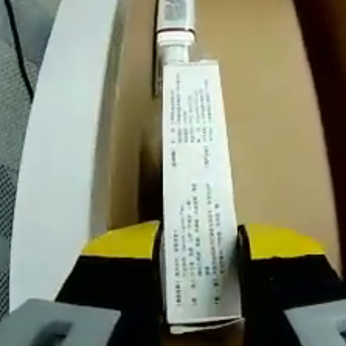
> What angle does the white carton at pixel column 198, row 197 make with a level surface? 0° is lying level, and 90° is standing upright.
7 degrees
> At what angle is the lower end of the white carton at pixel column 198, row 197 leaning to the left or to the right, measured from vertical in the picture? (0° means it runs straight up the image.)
2 degrees right
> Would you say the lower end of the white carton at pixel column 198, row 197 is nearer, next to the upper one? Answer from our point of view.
yep
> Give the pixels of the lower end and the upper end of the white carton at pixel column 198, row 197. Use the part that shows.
column 203, row 330 and column 193, row 61
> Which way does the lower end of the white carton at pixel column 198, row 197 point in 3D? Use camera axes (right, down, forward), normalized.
[-0.01, 0.93, -0.37]
